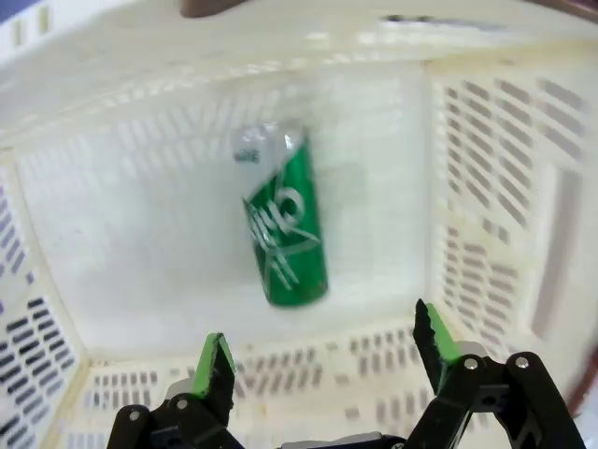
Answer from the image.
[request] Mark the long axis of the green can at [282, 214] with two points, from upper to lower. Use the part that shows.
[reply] [266, 123] and [299, 305]
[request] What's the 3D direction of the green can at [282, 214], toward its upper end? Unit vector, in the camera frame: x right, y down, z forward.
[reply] x=-0.16, y=-0.92, z=-0.35
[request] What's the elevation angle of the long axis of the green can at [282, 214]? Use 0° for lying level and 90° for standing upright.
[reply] 0 degrees.
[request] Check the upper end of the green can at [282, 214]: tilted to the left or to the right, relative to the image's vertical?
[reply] To the left.
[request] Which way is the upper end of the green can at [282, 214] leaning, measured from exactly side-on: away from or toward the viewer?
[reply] Toward the viewer.
